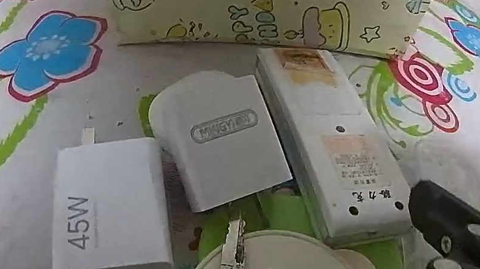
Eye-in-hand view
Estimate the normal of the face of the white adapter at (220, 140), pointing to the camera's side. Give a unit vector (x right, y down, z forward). (0.19, -0.33, -0.92)
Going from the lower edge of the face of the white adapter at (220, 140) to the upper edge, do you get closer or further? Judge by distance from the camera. Further.
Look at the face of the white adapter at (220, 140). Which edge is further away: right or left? The right edge.
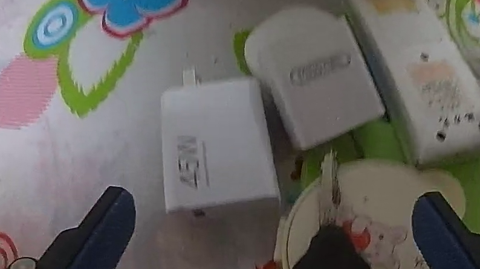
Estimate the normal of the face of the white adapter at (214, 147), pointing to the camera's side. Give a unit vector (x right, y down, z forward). (-0.12, -0.40, -0.91)
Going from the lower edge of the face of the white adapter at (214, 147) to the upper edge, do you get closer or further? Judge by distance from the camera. Further.
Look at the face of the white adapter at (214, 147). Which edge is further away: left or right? The left edge.
